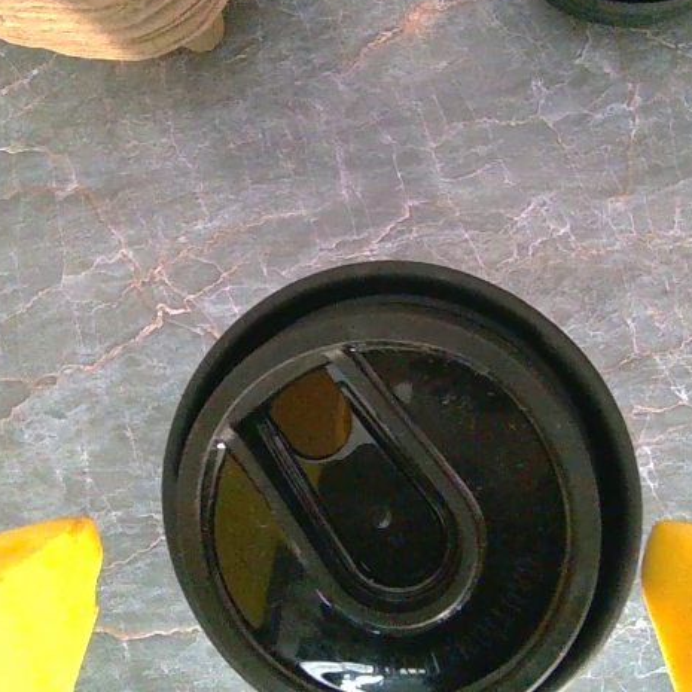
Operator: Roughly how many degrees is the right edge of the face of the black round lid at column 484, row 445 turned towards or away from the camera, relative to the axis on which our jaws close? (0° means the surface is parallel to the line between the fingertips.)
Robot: towards by 11°
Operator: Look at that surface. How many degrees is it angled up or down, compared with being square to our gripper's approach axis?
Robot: up by 24°
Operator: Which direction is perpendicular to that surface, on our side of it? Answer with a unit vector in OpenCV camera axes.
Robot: [-0.23, 0.07, -0.97]
